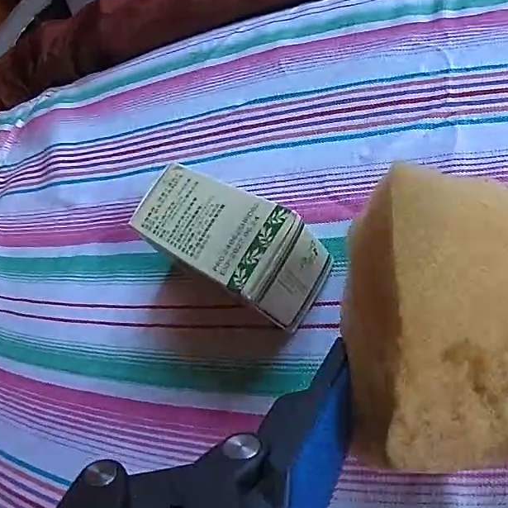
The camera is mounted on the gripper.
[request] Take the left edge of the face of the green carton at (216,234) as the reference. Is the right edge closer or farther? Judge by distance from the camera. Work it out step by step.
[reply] Normal (right, down, forward): [-0.50, -0.45, -0.74]
Result: closer
